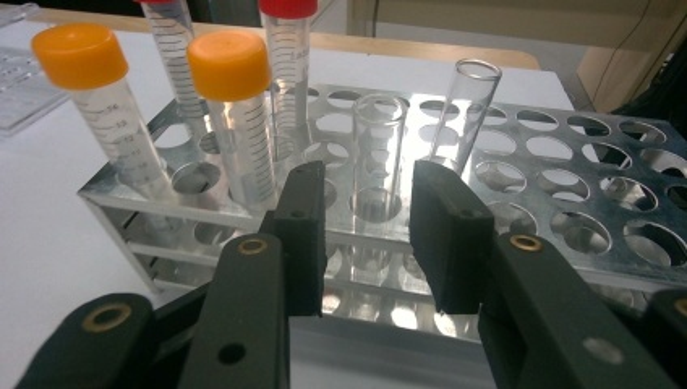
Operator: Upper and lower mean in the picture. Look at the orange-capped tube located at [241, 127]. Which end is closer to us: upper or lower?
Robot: The upper end
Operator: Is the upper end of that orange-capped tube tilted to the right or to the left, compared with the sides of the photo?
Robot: To the left
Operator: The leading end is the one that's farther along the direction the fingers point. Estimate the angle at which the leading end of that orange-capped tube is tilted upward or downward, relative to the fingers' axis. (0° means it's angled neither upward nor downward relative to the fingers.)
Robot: 58 degrees downward
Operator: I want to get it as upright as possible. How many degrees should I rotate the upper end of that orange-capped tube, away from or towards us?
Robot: Turn it 6 degrees away from us
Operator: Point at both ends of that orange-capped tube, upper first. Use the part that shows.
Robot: [223, 32] and [258, 213]
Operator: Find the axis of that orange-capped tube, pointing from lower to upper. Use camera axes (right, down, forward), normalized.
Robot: (0.07, -0.64, -0.77)
